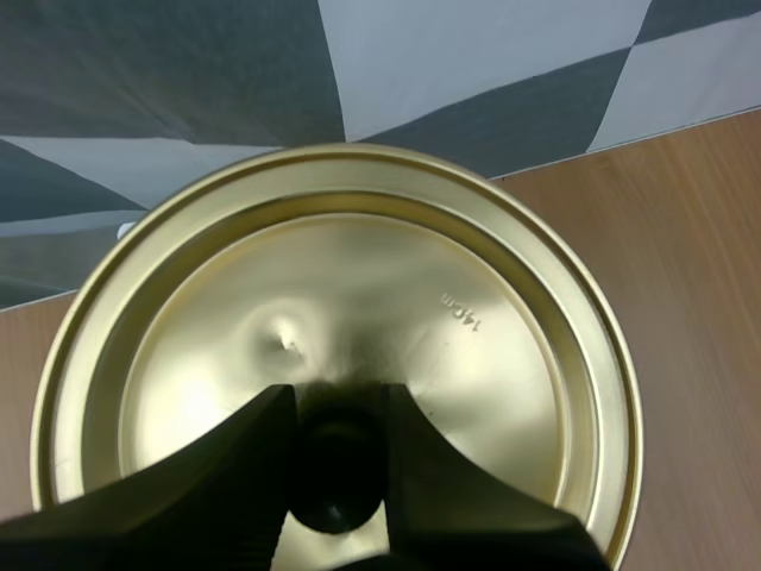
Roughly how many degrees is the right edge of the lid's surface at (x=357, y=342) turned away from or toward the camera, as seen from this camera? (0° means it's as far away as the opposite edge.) toward the camera by 2 degrees
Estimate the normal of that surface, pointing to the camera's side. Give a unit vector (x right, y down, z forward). [0.01, -0.11, -0.99]
